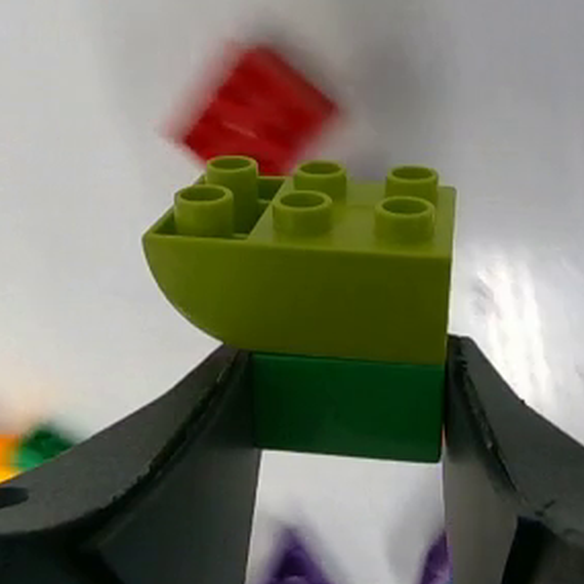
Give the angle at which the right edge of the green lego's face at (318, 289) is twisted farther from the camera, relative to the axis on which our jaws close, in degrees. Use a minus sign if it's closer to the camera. -3
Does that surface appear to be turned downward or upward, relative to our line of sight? down
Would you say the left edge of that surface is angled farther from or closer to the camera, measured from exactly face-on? farther
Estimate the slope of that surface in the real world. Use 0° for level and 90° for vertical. 12°
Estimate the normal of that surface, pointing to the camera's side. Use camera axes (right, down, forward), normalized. x=-0.17, y=0.49, z=-0.85
